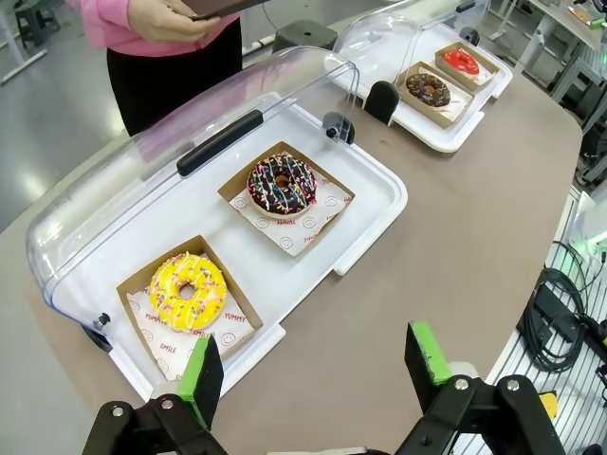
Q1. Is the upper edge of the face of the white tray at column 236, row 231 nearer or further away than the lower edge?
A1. Further away

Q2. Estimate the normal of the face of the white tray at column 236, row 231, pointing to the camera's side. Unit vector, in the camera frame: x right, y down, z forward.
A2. x=0.09, y=-0.46, z=-0.89

